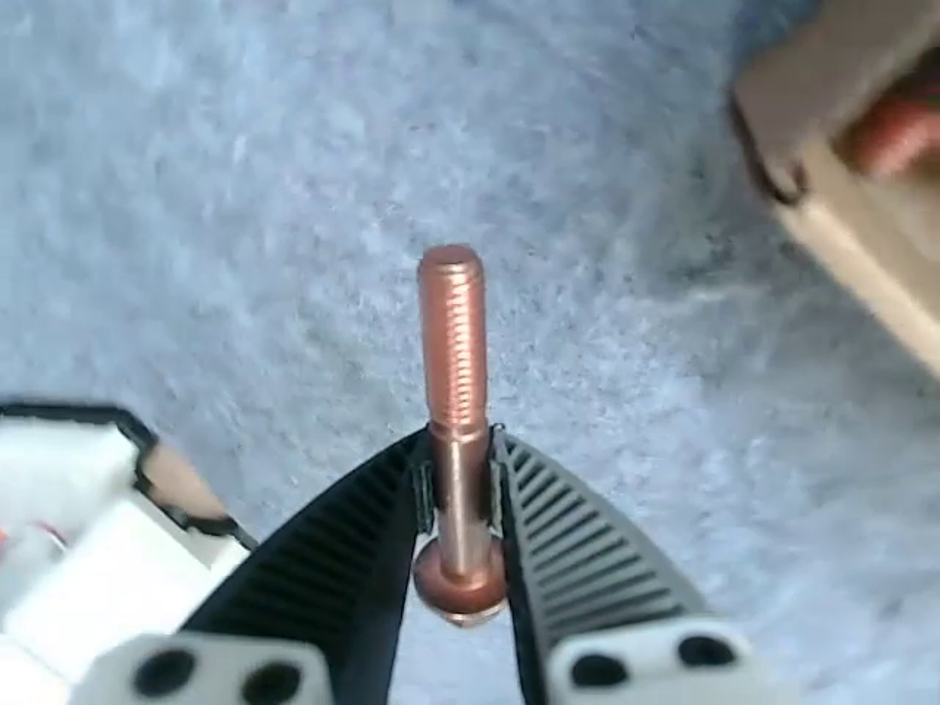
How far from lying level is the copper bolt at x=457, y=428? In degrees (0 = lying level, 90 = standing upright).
4°
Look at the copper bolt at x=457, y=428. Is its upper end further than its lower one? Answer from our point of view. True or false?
false
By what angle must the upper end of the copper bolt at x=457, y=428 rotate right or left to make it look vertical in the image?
turn it 2° right
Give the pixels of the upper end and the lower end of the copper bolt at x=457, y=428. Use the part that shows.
x=452, y=245 and x=463, y=625
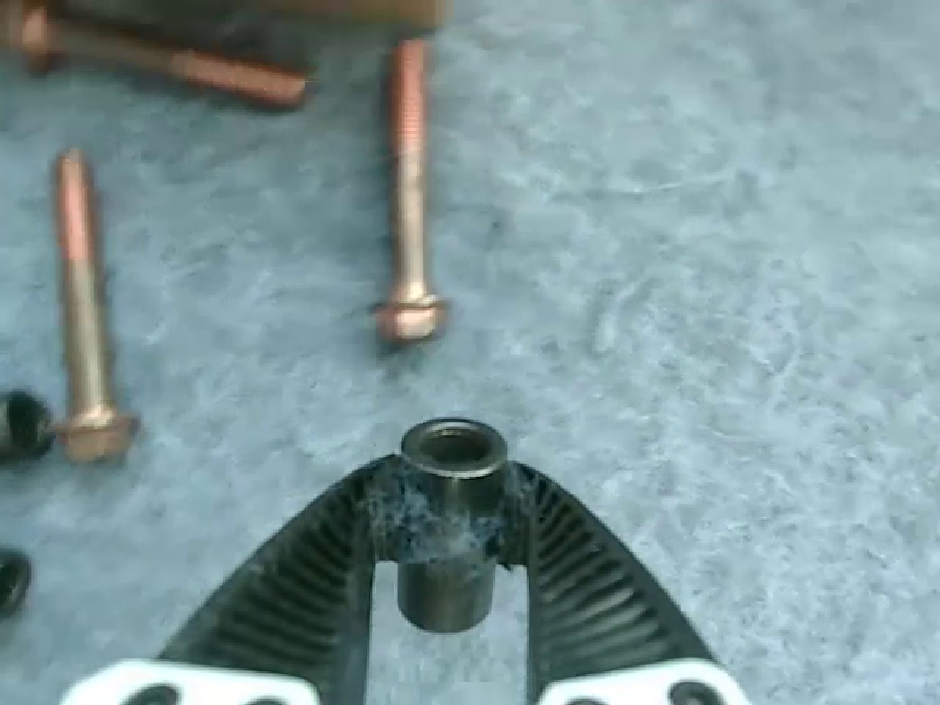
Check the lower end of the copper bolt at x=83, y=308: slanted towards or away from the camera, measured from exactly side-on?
towards the camera
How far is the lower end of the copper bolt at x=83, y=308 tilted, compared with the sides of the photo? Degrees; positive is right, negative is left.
4
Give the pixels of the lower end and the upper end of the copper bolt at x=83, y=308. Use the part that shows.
x=96, y=460 and x=71, y=150
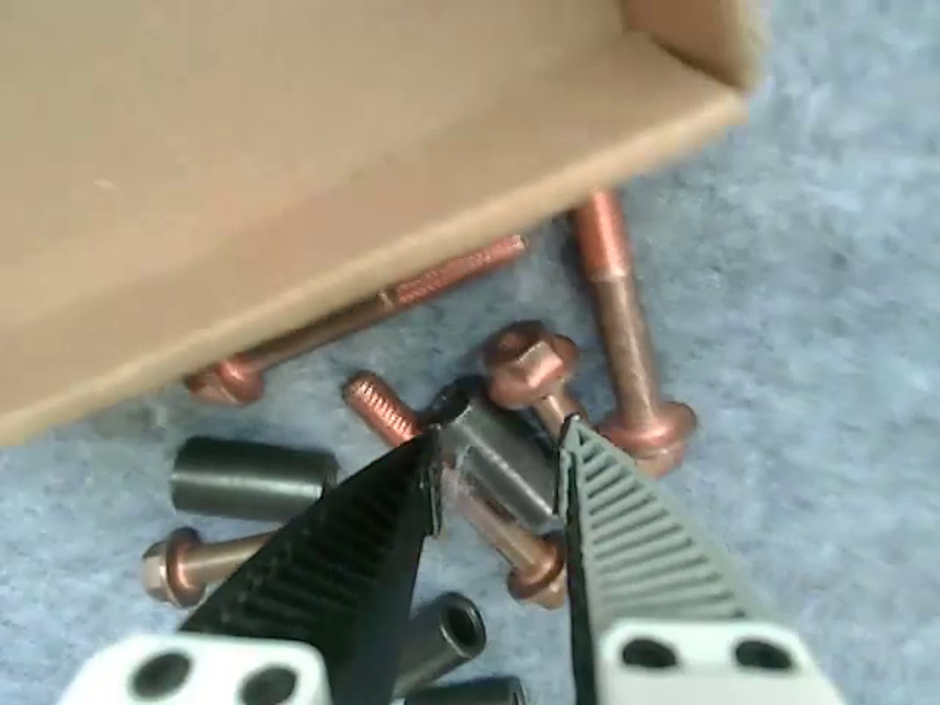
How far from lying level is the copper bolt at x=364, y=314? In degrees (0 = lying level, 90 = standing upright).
5°
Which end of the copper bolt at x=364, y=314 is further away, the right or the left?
the left end
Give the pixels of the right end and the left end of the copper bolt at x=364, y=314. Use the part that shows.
x=524, y=238 and x=191, y=395
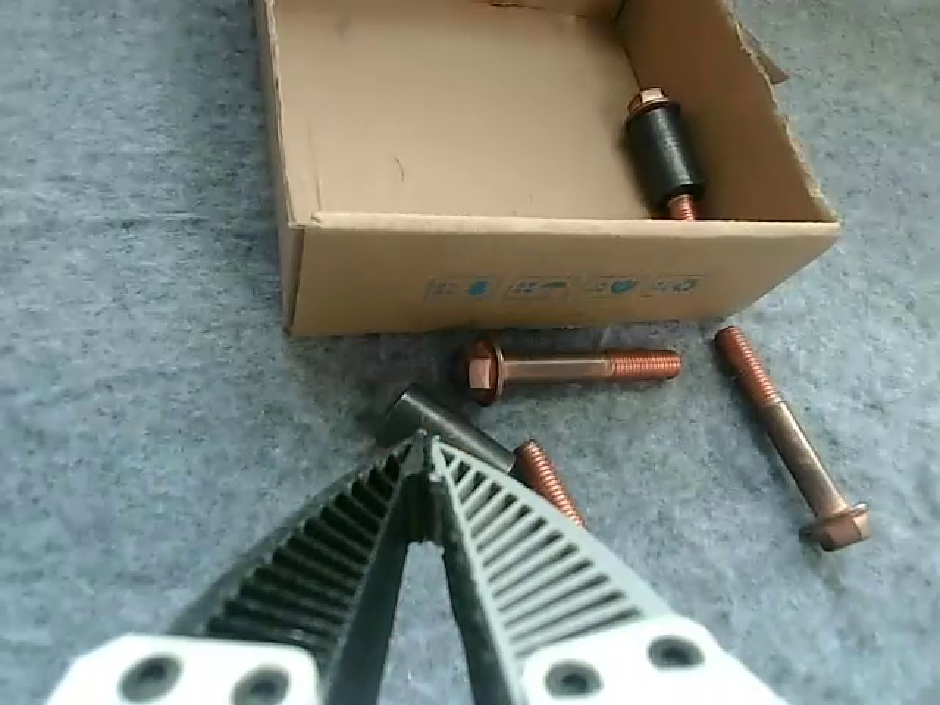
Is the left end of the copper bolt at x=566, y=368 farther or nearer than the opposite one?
nearer
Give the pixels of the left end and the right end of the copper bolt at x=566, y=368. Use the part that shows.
x=458, y=372 and x=680, y=363
